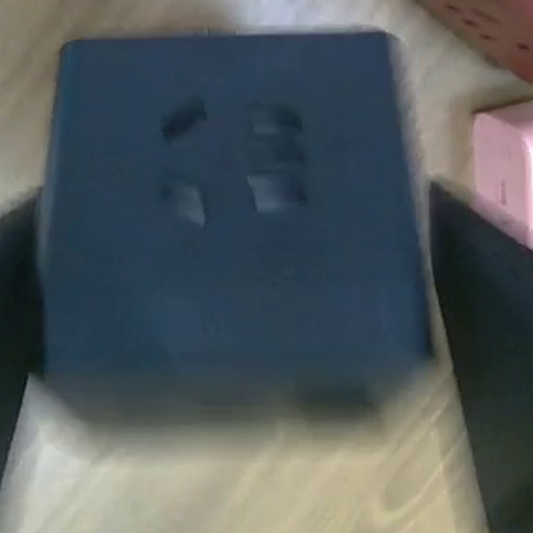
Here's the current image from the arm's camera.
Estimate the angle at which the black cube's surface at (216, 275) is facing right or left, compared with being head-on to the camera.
0°

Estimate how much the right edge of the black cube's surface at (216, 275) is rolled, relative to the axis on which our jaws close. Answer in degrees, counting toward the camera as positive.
-4

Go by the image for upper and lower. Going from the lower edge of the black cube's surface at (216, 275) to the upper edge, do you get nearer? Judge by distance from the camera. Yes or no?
no

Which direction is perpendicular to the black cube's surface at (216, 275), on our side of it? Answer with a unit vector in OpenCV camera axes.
(0.06, -0.29, -0.96)

